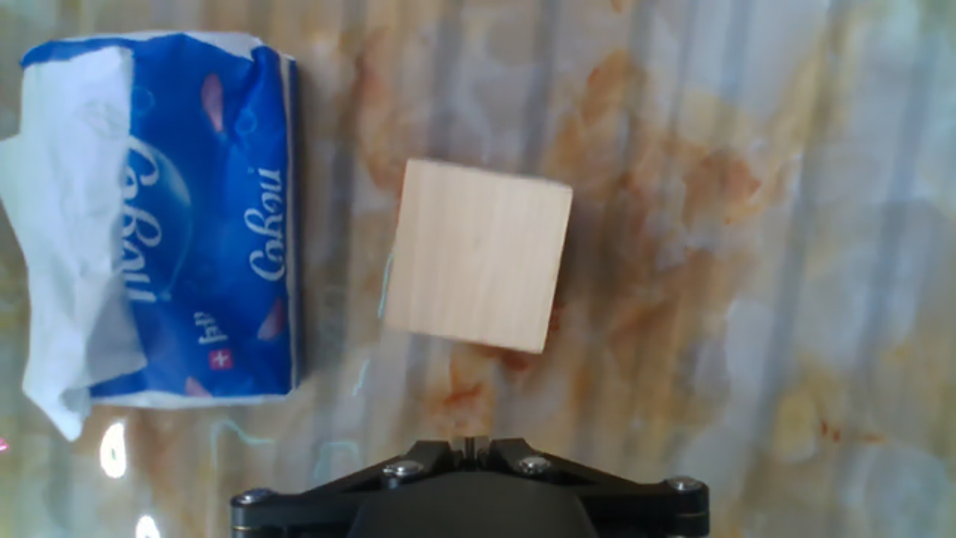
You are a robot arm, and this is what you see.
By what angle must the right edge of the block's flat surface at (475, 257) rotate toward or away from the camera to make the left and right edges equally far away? Turn it 2 deg away from the camera
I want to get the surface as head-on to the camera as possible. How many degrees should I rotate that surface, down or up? Turn it 8 deg up
